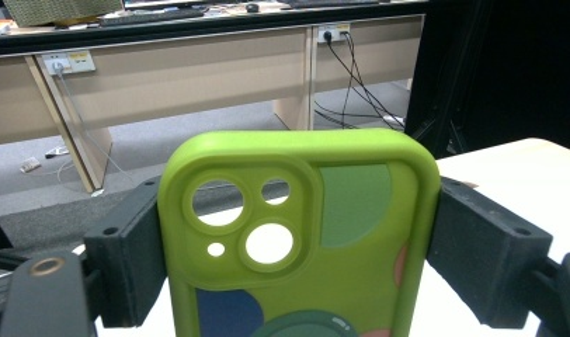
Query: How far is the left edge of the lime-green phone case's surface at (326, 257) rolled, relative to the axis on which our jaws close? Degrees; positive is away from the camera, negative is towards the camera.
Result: -6
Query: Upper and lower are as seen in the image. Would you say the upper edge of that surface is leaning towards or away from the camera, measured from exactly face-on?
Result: towards
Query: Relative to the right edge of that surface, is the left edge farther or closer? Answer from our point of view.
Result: closer
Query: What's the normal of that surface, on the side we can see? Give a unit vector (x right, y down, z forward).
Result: [0.15, 0.29, -0.95]
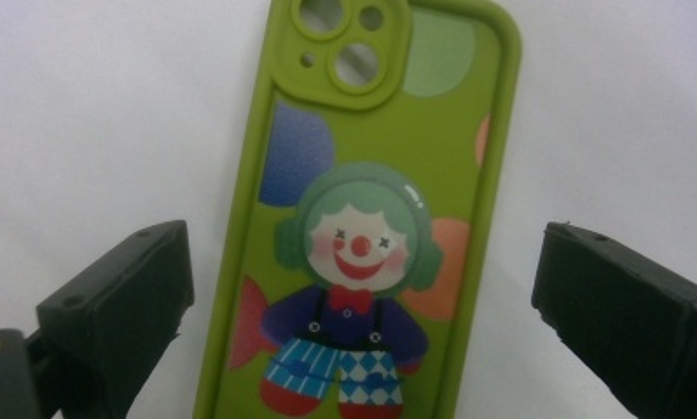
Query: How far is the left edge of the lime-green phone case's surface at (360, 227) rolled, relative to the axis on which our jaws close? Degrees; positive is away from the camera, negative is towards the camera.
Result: -2
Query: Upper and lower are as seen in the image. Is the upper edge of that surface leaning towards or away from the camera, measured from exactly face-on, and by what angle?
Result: 4° towards
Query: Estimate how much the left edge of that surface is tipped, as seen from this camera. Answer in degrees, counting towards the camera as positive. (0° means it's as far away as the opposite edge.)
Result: 8
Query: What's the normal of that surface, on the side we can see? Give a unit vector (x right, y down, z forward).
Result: [0.10, 0.03, -0.99]
